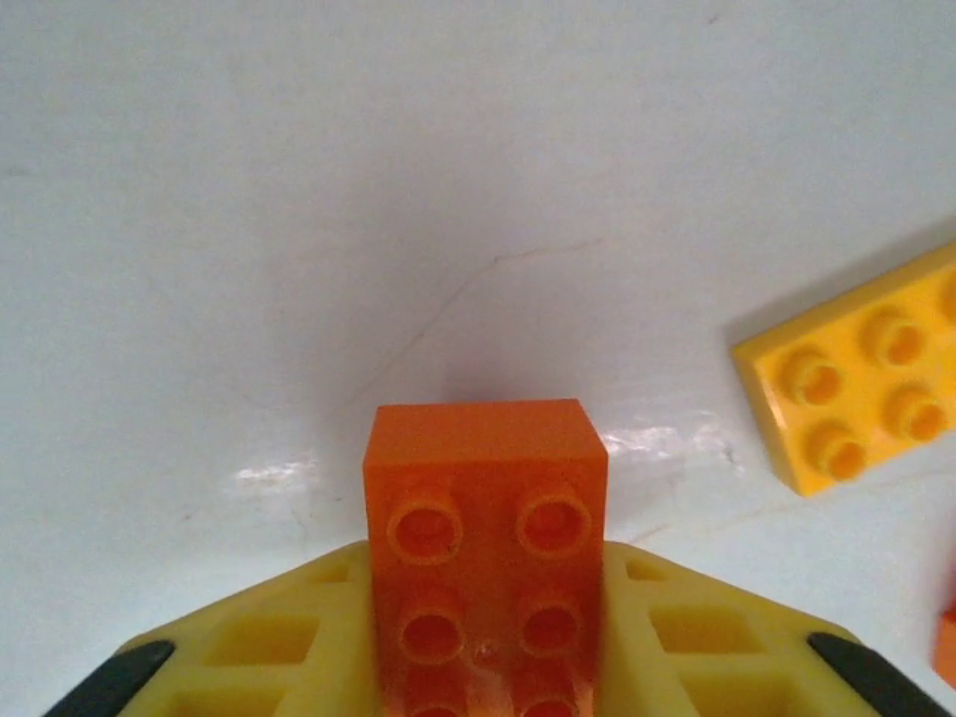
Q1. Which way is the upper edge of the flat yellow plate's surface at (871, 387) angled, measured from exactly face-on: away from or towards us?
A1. towards us

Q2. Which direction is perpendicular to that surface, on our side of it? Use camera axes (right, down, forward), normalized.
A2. (0.03, 0.20, -0.98)

